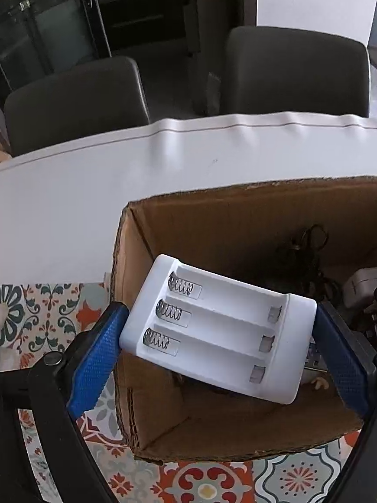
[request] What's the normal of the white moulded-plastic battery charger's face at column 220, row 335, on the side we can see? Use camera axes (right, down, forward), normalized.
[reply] (-0.09, -0.49, -0.87)
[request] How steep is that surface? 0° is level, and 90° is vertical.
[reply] 3°.
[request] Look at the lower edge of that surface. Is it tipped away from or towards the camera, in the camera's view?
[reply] Towards.
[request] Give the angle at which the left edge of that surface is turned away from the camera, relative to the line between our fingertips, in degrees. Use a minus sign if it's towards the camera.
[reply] 0
